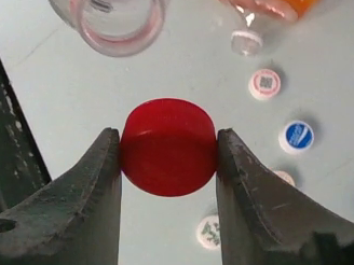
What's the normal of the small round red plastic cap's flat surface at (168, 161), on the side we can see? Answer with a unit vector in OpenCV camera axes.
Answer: x=0.05, y=0.52, z=-0.86
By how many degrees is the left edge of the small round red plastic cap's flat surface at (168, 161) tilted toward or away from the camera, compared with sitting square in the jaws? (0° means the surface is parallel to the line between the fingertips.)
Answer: 2 deg toward
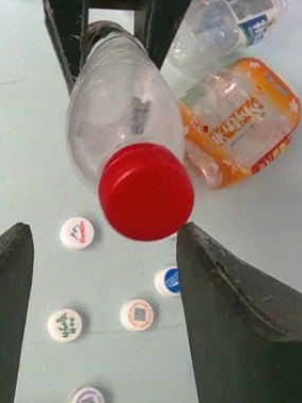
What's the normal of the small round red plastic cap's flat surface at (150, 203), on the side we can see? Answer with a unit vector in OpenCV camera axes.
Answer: x=0.21, y=0.37, z=-0.91
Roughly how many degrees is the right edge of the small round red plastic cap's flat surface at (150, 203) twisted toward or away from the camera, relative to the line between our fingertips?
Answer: 7 deg away
